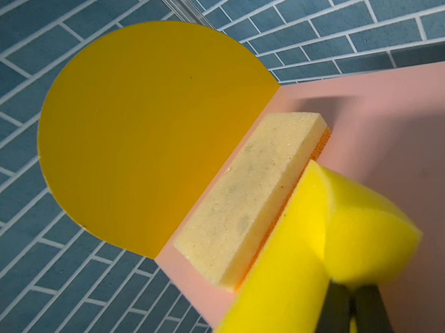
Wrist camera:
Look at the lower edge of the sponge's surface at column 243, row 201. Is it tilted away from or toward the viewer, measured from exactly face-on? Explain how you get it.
Normal (right, down, forward): x=-0.71, y=-0.56, z=-0.43
Result: Toward

